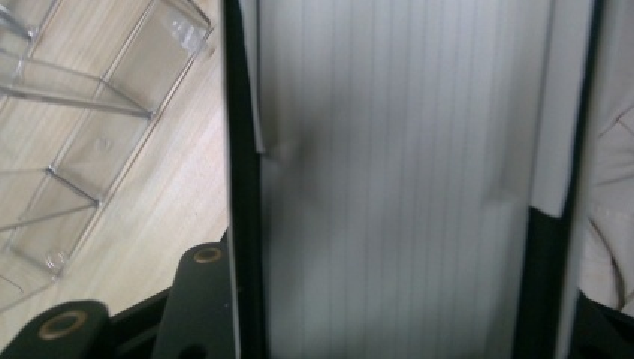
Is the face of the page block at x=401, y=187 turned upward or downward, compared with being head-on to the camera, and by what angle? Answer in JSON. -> {"direction": "down", "degrees": 10}
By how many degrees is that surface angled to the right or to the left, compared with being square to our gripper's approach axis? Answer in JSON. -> {"direction": "none", "degrees": 0}
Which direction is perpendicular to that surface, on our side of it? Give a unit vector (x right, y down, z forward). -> (0.00, 0.15, -0.99)
